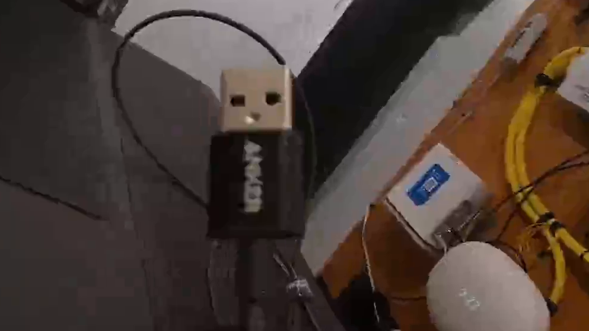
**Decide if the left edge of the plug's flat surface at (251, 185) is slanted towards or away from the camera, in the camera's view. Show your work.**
Normal (right, down, forward): x=-0.12, y=-0.29, z=-0.95
Result: away

